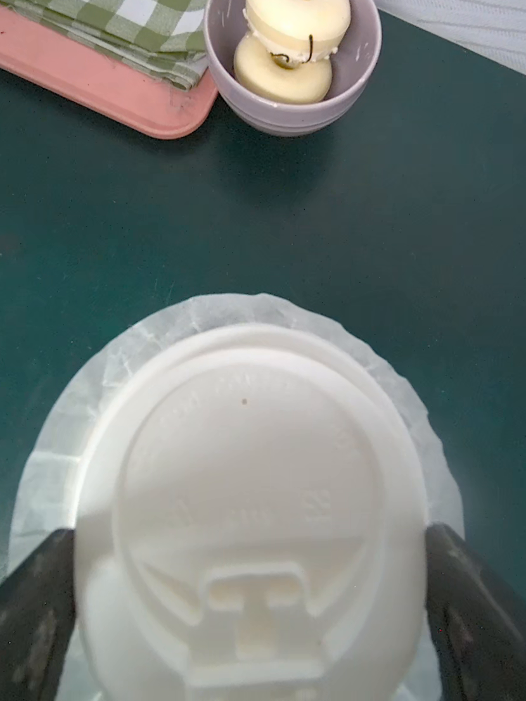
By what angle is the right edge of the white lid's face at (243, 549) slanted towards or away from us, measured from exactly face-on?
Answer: 8 degrees away from us.
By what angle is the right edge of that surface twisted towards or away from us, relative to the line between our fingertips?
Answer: 7 degrees away from us.
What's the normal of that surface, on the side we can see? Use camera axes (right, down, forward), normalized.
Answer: (0.18, -0.42, -0.89)
